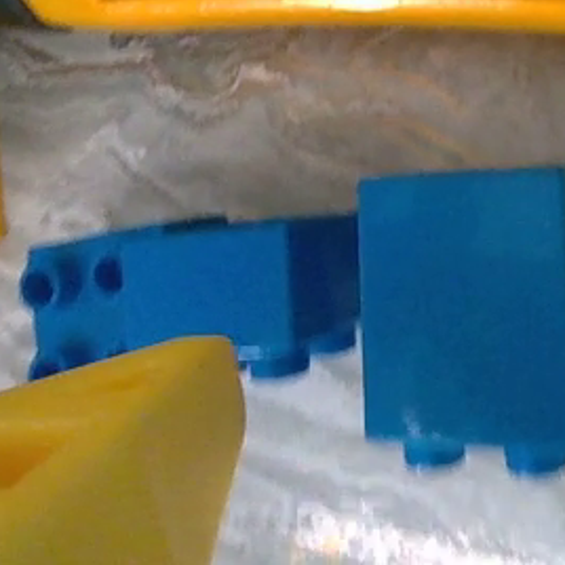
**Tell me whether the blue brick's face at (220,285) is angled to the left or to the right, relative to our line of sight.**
left

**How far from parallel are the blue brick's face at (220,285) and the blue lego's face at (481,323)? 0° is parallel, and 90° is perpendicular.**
2°

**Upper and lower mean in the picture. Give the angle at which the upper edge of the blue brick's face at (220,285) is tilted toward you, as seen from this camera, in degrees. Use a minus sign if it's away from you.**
10

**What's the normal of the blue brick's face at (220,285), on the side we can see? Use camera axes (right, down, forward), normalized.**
x=-0.54, y=0.14, z=-0.83

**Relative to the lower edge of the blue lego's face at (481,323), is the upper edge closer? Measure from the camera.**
yes

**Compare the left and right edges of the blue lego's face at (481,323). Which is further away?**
left

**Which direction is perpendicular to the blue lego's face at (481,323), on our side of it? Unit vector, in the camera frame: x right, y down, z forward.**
x=-0.52, y=0.14, z=-0.84

